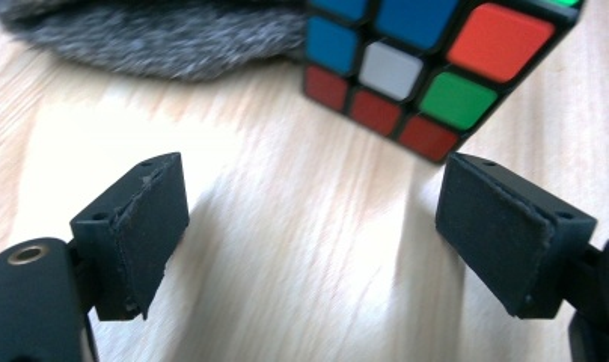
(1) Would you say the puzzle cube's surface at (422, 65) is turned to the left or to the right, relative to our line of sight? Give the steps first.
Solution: Normal (right, down, forward): [-0.50, 0.75, -0.44]
Result: to the left
